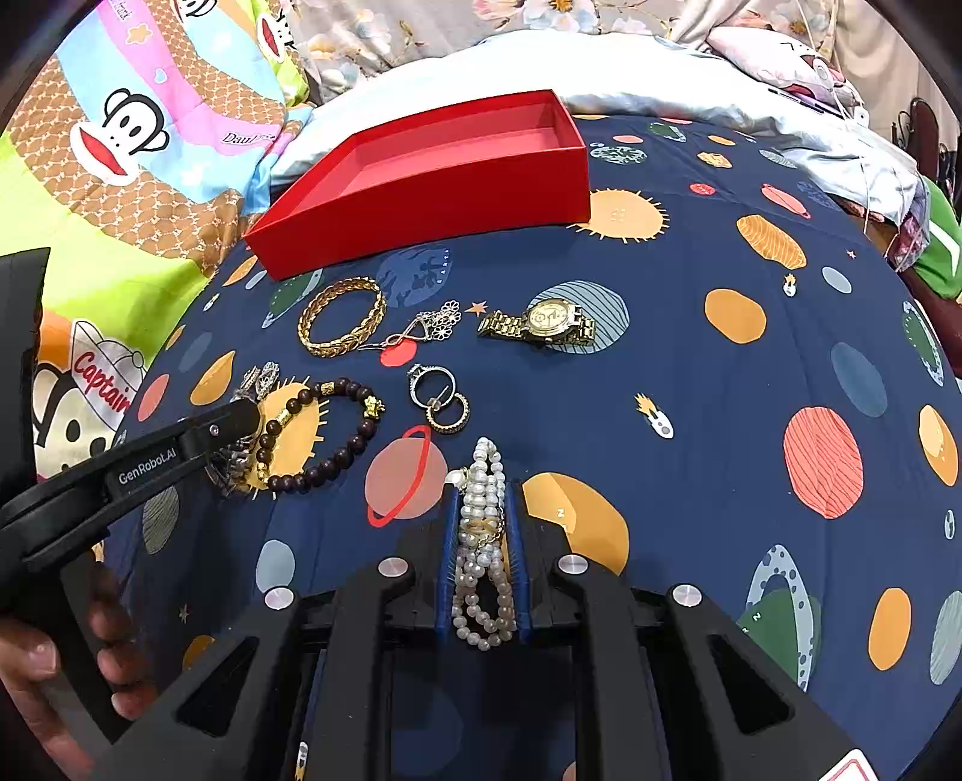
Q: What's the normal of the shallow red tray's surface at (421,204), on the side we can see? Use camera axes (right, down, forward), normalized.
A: x=-0.07, y=0.84, z=-0.53
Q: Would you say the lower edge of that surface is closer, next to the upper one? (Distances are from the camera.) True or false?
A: False
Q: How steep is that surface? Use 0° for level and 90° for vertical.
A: 89°
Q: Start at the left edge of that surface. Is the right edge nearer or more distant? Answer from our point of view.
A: Nearer
